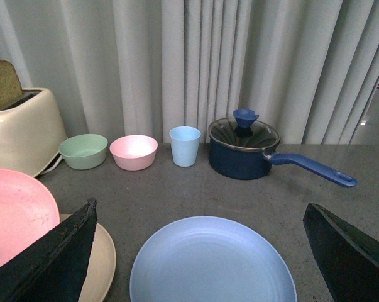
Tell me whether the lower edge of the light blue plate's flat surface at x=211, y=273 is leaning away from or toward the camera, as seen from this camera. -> toward
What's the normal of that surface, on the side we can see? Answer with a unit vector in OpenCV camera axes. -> (0.04, -0.85, -0.52)
